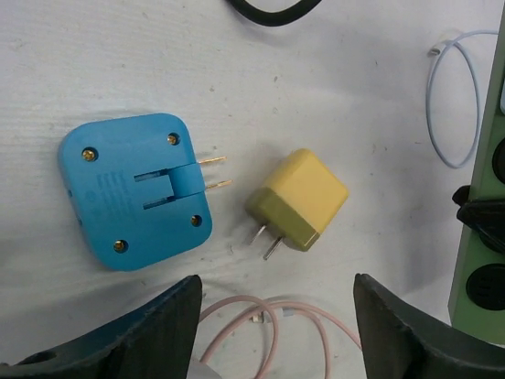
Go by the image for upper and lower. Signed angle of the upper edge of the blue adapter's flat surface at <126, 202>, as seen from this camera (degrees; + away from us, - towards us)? -1
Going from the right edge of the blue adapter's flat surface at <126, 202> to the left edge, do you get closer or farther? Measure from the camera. Closer
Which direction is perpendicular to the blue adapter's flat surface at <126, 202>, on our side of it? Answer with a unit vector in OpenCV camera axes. [0.55, -0.01, -0.84]
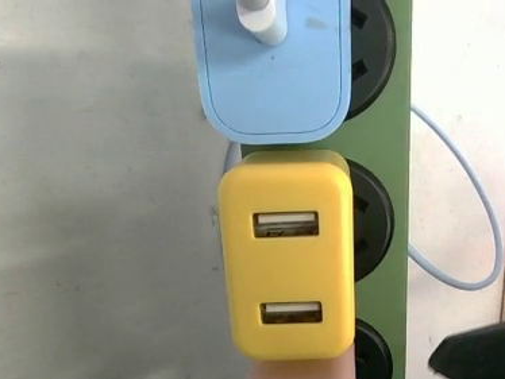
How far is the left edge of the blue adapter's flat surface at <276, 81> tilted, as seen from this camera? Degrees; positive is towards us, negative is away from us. -2
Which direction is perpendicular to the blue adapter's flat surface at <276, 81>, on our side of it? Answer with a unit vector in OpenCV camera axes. [-0.07, 0.13, -0.99]
